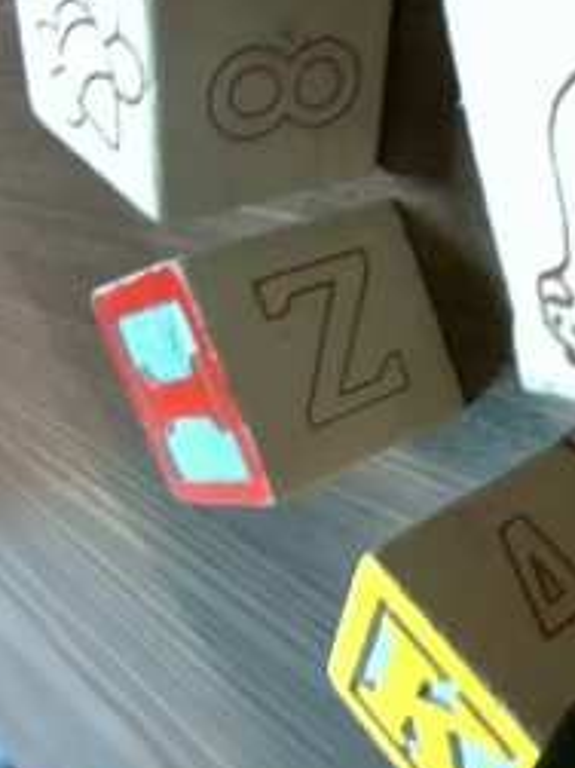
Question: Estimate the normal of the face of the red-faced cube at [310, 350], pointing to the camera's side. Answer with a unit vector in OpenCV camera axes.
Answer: x=0.44, y=-0.06, z=-0.90

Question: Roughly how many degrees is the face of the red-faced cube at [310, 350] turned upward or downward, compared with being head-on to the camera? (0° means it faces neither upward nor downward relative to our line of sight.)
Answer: 5° upward

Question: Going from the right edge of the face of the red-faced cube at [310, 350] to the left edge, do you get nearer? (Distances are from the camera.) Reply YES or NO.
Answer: YES

